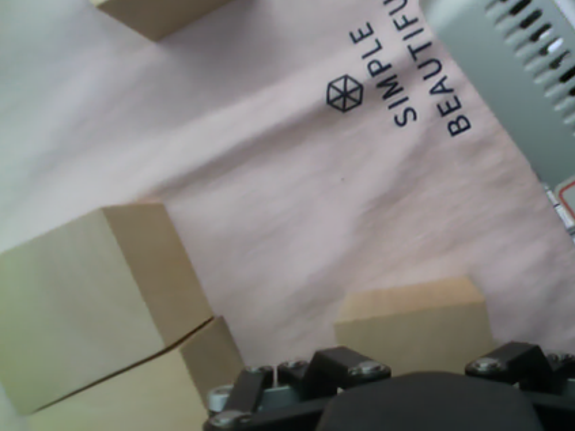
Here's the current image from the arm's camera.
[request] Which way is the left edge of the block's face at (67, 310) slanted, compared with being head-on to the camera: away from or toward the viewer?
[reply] away from the viewer
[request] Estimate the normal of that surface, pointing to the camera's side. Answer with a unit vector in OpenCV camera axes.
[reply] [-0.18, 0.04, -0.98]
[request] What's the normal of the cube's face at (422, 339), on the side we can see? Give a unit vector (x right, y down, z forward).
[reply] [-0.18, 0.02, -0.98]
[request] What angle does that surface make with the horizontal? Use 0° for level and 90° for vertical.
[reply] 3 degrees
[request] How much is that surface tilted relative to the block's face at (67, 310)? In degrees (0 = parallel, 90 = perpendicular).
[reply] 1 degree
